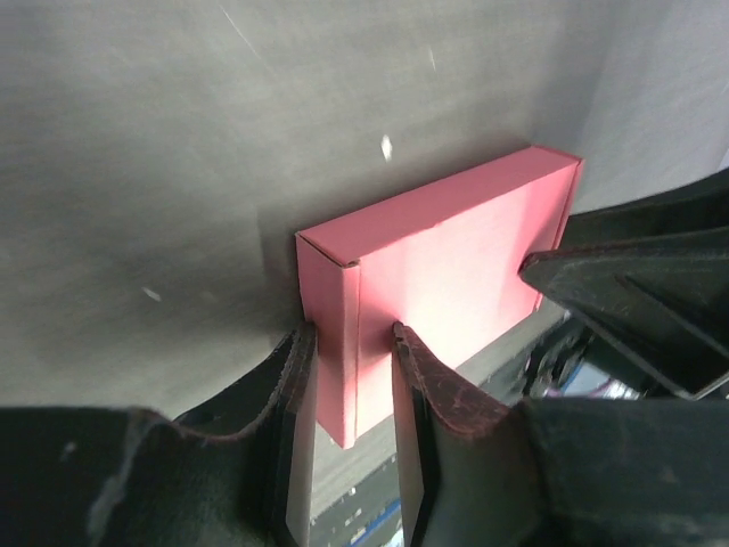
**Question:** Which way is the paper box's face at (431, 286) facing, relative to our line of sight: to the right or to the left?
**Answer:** to the right

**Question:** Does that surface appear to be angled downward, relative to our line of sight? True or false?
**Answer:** true

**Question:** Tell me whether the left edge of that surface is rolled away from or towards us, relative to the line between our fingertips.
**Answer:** towards us

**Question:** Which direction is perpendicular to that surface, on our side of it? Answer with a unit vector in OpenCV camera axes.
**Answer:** (0.65, 0.44, -0.62)

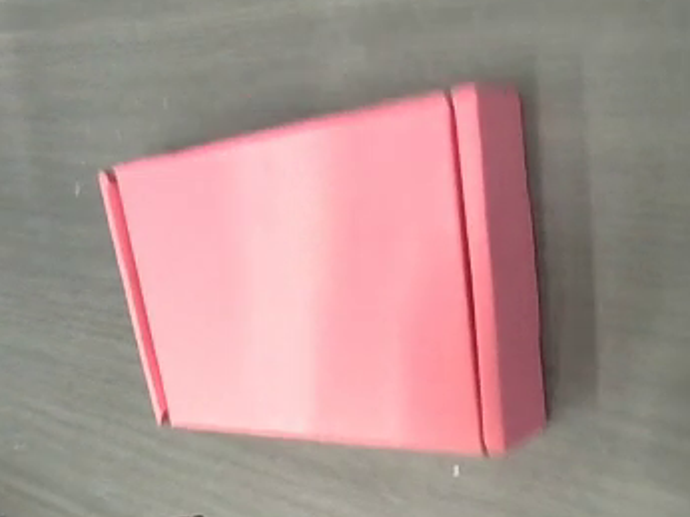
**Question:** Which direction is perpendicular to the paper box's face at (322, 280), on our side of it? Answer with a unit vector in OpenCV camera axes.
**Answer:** (-0.61, 0.15, -0.78)

